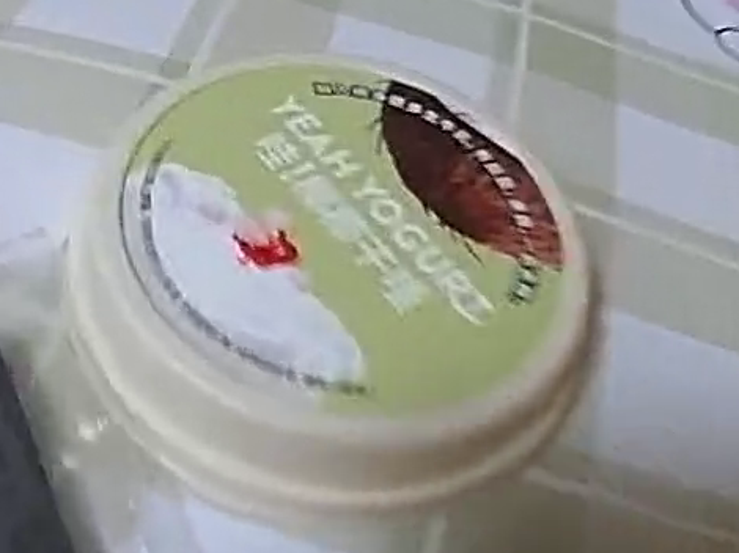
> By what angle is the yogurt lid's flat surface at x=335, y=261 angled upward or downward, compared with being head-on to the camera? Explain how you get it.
Normal (right, down, forward): x=0.20, y=-0.58, z=-0.79
Result: Upward by 37 deg
